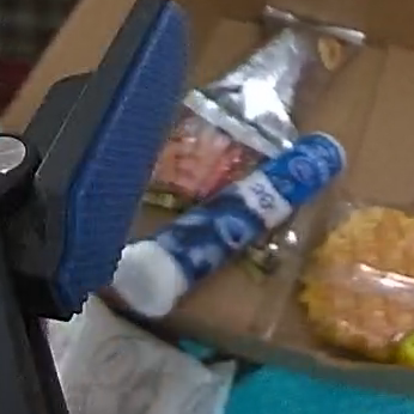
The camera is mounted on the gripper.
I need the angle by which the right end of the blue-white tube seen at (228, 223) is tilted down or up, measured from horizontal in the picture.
35 degrees up
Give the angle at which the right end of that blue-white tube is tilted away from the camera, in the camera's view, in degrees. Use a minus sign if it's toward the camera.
41
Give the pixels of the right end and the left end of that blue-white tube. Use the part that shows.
(338, 143) and (116, 297)
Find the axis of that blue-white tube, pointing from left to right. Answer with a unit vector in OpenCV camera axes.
x=0.64, y=-0.44, z=0.62
